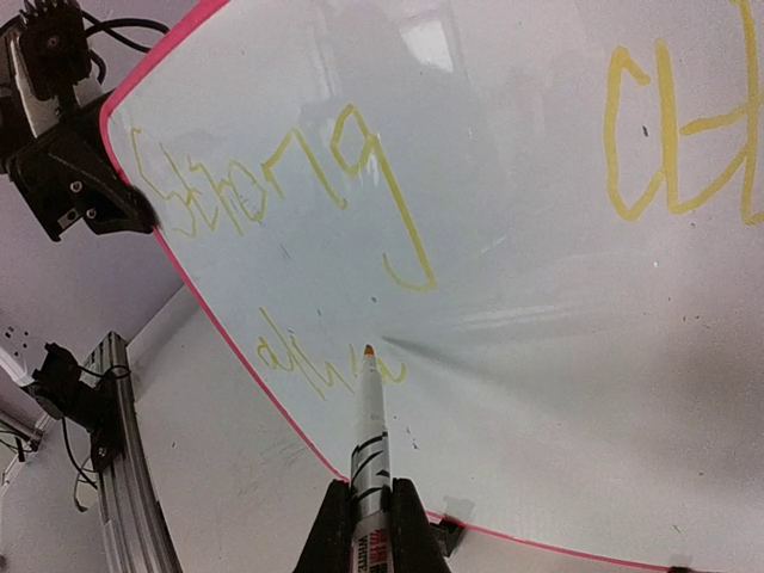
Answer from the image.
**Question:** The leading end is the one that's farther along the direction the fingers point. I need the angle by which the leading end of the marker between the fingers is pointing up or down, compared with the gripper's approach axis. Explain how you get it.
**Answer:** Ends: upper 371,345; lower 371,572
Axis, lower to upper (right, down, forward): [-0.02, -0.44, 0.90]
Fingers: [-0.02, -0.44, 0.90]
Result: 0°.

